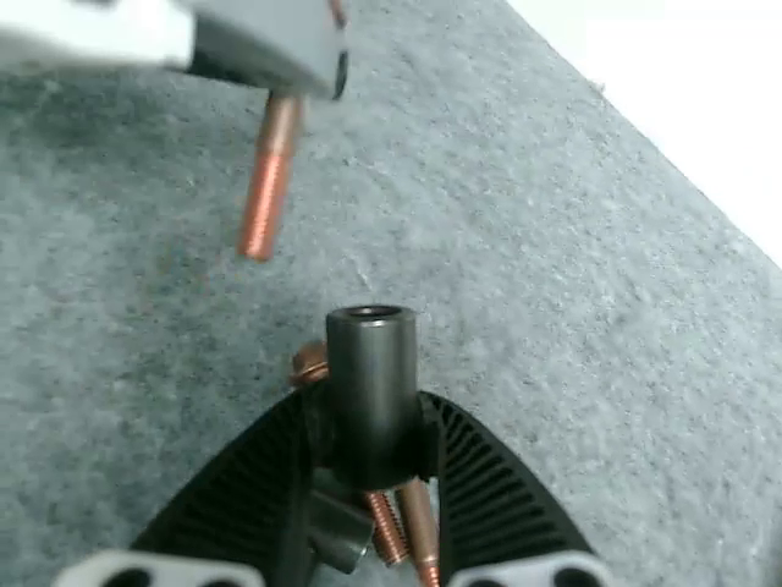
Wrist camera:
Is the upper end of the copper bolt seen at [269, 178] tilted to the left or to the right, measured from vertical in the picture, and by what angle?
Right by 11°.
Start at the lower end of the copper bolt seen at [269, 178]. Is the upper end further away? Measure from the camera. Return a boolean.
True
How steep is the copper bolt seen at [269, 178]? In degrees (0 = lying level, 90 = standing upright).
33°.
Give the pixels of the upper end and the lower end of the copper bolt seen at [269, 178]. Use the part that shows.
[285, 93] and [253, 260]
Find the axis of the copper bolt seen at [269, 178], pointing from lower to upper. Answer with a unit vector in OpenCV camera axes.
(0.17, -0.98, 0.07)
